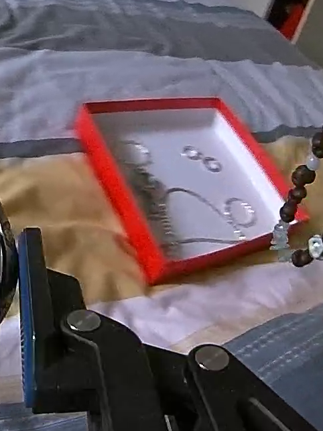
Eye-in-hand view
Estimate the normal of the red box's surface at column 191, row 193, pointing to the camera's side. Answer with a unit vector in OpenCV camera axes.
x=0.39, y=-0.58, z=-0.71
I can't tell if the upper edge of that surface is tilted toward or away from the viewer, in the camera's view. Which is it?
Away from the viewer
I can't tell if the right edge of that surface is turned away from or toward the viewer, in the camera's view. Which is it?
Away from the viewer
